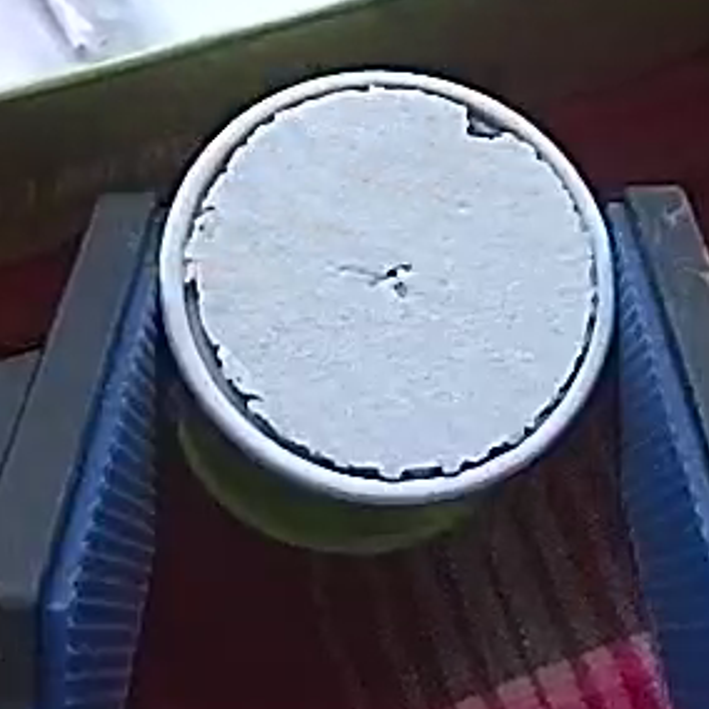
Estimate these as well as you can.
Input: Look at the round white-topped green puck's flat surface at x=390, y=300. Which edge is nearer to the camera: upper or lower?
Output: Lower
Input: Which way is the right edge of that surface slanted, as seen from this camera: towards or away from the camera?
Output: Away
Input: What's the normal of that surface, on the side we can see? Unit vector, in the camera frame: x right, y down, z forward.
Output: x=0.15, y=-0.29, z=-0.95
